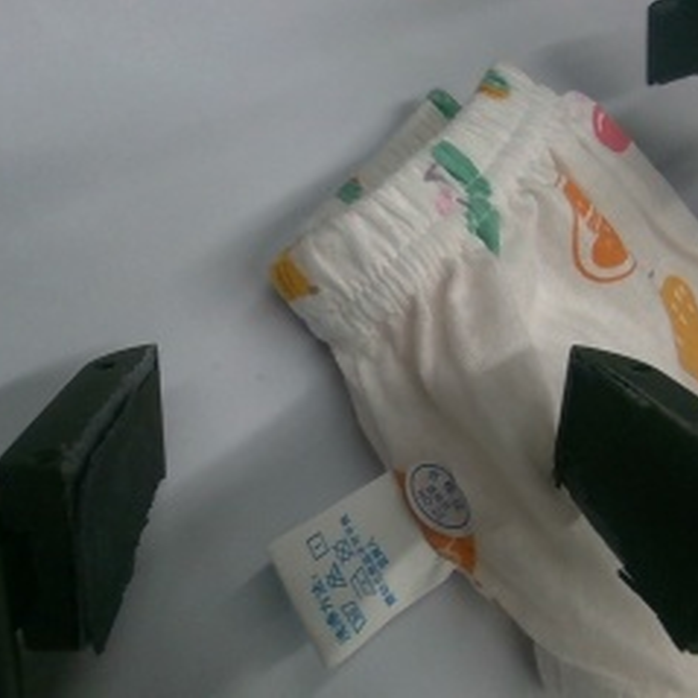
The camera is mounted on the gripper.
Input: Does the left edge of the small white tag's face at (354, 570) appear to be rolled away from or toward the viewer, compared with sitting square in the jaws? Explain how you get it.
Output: Normal (right, down, forward): [0.44, -0.39, -0.81]
Line between the fingertips: [1.00, 0.01, 0.07]
Result: toward
